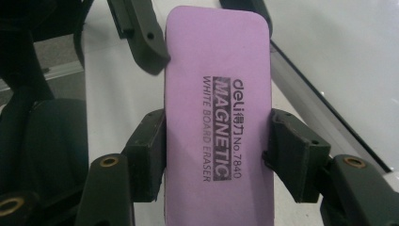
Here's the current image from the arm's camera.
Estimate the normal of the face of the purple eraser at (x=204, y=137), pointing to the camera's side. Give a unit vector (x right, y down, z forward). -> [0.12, -0.06, -0.99]
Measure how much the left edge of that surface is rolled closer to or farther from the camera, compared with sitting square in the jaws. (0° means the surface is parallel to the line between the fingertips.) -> closer by 6°
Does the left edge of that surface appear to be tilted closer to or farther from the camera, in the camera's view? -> closer
